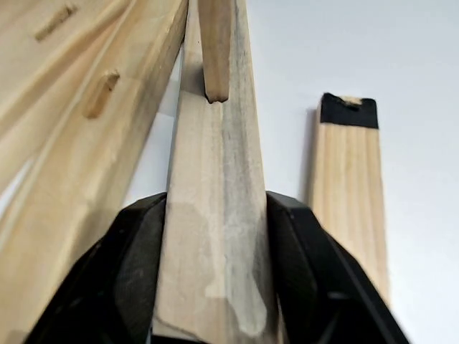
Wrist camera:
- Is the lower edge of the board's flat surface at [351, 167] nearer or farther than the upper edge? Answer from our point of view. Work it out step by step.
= Normal (right, down, forward): (-0.03, -0.50, -0.87)
Result: nearer
